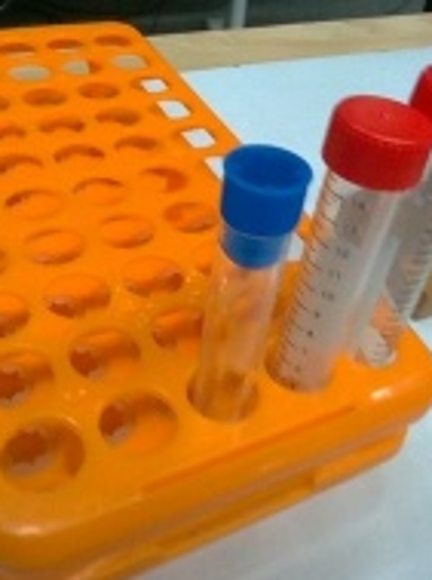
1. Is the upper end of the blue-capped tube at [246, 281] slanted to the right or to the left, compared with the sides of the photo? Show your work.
Ends: upper [272, 146]; lower [220, 419]
Result: Right
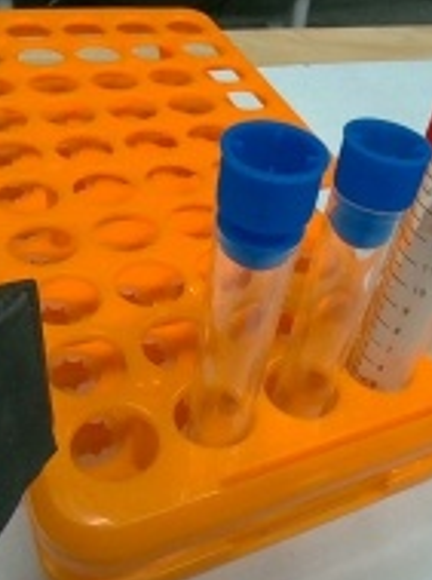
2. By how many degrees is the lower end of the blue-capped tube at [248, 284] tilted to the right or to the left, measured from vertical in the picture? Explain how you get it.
Ends: lower [211, 446]; upper [285, 124]
Result: Left by 13 deg
